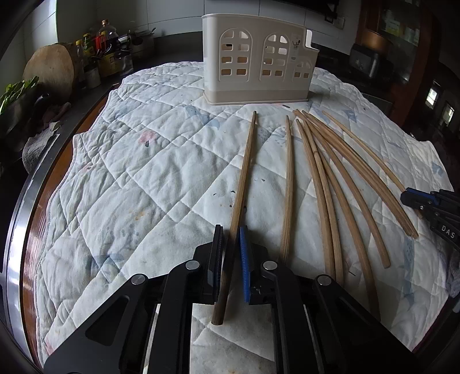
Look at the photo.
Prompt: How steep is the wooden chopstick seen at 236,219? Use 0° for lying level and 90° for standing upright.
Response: 0°.

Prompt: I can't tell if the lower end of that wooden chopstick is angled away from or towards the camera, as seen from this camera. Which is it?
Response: Towards.

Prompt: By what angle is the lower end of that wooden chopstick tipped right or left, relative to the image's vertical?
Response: 10° left.

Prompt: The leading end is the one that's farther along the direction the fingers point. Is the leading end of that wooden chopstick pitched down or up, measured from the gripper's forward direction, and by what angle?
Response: 37° up.

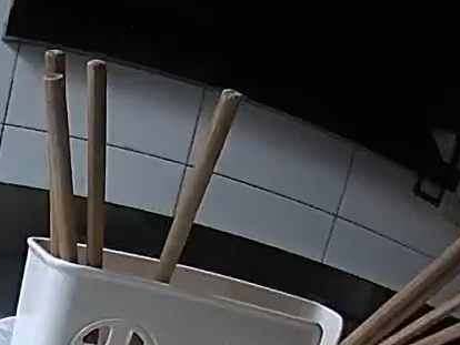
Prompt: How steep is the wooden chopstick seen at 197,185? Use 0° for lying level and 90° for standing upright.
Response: 69°.

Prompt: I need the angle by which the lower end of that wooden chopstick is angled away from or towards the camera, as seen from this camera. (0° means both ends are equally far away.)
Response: 21° away.

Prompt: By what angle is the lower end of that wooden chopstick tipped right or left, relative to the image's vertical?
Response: 21° left.

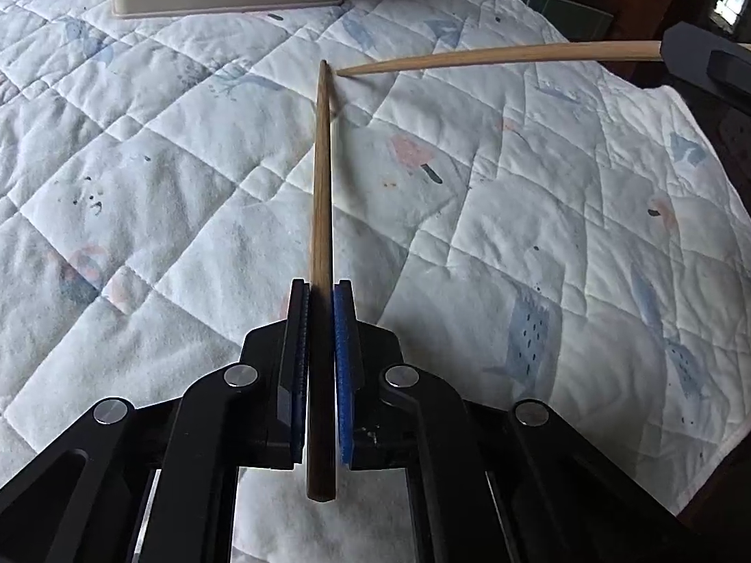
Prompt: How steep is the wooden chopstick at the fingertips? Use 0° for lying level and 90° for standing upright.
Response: 11°.

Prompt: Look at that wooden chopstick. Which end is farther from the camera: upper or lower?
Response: Upper.

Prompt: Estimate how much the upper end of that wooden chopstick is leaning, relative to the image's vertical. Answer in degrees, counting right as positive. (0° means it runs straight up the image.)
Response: 0

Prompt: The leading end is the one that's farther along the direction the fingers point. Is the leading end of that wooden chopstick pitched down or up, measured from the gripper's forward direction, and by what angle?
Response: 21° up.

